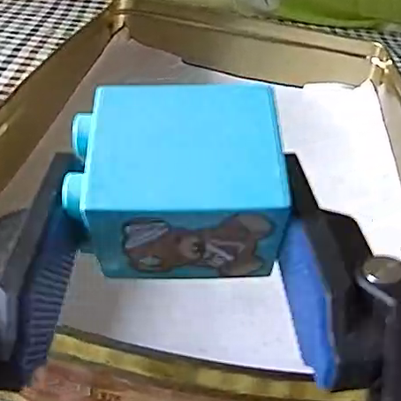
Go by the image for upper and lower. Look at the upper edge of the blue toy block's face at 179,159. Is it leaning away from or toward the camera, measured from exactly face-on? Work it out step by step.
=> Normal (right, down, forward): (0.01, -0.51, -0.86)
Result: away
